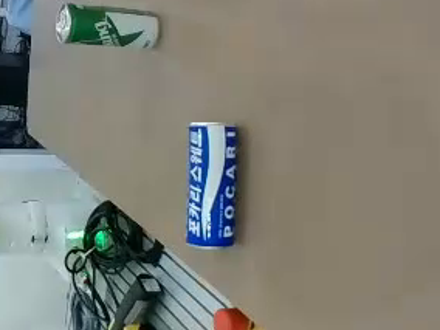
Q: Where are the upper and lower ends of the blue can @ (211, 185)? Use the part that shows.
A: (213, 123) and (209, 247)
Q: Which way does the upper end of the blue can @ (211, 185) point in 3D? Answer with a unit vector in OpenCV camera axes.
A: x=0.02, y=-1.00, z=-0.04
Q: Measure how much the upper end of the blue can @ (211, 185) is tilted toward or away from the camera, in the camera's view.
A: 4° toward
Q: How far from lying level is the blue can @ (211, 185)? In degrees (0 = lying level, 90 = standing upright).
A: 1°
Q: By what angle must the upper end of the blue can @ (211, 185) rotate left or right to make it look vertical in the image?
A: turn it 2° left
